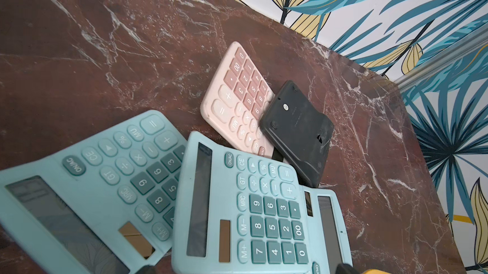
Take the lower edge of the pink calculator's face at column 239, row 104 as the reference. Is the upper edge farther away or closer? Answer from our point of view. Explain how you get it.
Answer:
Normal (right, down, forward): (0.73, -0.20, -0.65)
Result: Farther away.
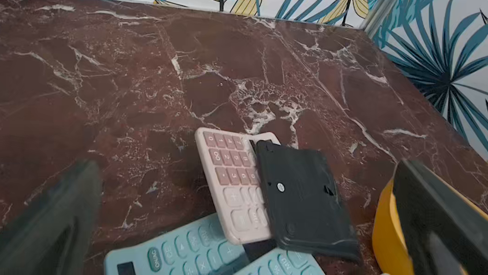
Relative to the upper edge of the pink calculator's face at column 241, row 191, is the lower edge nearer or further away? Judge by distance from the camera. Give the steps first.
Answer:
Normal (right, down, forward): (0.63, -0.57, -0.53)
Result: Nearer.
